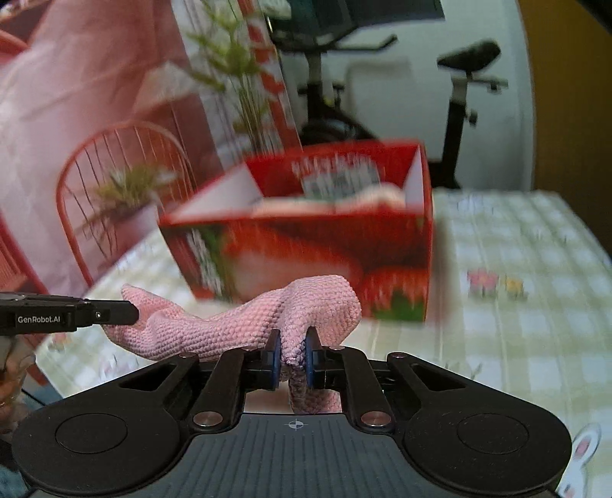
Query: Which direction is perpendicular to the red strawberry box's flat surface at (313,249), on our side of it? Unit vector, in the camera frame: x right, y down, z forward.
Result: [-0.34, 0.56, -0.76]
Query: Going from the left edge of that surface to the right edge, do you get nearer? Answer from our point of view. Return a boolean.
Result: True
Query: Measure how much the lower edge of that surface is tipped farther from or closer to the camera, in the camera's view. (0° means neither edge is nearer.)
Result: 36 degrees farther
